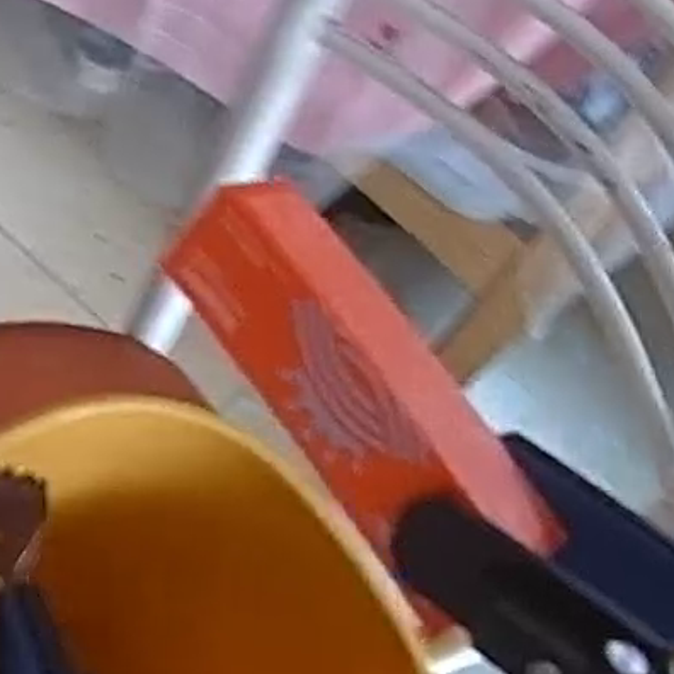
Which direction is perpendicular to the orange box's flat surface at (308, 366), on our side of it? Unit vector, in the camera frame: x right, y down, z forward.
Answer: x=-0.48, y=0.13, z=-0.87
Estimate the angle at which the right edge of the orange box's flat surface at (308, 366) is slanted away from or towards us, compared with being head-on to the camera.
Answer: towards by 31°
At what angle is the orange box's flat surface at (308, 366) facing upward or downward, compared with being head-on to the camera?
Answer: down by 10°
